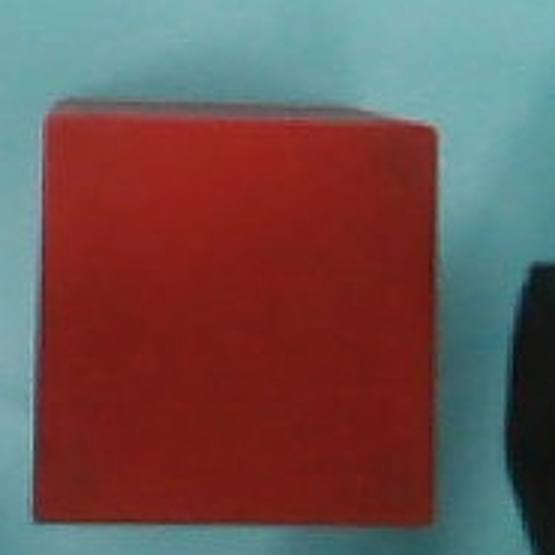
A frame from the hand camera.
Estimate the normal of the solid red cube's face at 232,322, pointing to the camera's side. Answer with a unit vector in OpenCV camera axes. x=0.15, y=0.10, z=-0.98
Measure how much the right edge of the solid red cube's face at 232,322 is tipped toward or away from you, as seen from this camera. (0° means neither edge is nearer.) 7° away
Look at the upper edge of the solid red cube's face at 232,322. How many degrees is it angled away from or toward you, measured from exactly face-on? 8° toward
